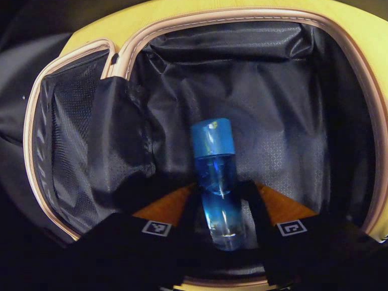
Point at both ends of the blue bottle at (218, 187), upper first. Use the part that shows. (208, 119) and (231, 251)
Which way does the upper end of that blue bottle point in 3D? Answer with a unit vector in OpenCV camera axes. [-0.11, -0.99, 0.04]
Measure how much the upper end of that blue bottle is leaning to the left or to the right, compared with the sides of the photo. to the left by 10 degrees
